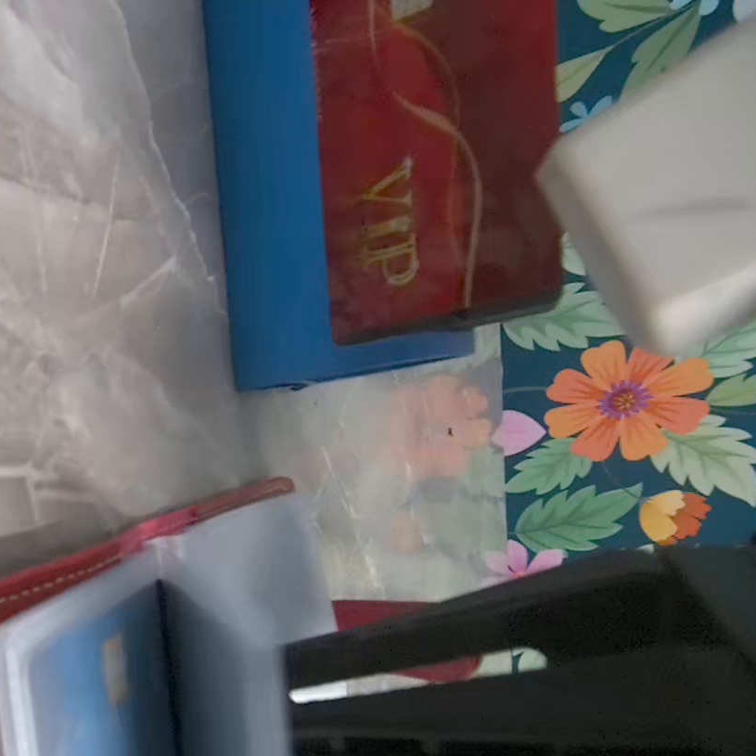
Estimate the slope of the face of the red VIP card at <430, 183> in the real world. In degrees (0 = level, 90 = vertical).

62 degrees

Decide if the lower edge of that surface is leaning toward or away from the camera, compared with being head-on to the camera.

toward the camera

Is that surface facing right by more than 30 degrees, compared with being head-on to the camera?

no

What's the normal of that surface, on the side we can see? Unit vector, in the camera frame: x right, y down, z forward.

(0.23, -0.08, -0.97)

